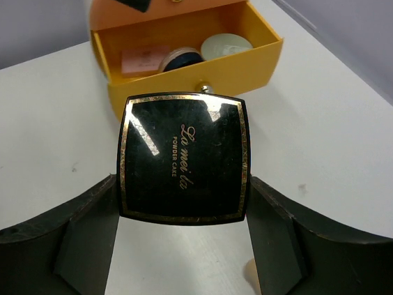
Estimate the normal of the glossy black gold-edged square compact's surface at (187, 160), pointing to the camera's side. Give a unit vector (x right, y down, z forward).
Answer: (0.09, -0.07, -0.99)
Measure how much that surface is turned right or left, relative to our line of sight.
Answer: Right by 3 deg.
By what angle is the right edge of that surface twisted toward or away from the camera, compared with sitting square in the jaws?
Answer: Away by 3 deg.
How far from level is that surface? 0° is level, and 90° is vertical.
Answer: 26 deg.
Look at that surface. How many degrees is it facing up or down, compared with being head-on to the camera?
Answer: Up by 1 deg.
